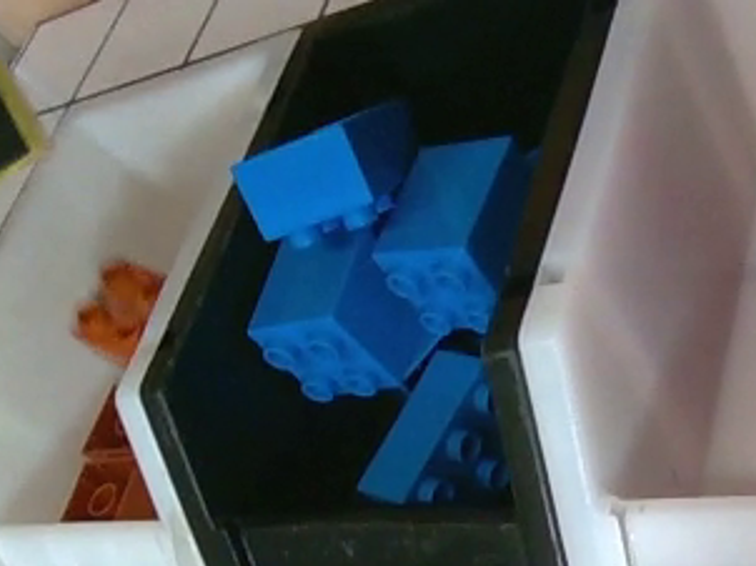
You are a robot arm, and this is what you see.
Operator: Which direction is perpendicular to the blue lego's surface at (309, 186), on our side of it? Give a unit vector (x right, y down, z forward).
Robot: (-0.19, 0.28, -0.94)
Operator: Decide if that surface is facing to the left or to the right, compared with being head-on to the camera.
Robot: Left
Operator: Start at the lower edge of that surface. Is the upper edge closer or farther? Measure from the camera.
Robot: Closer
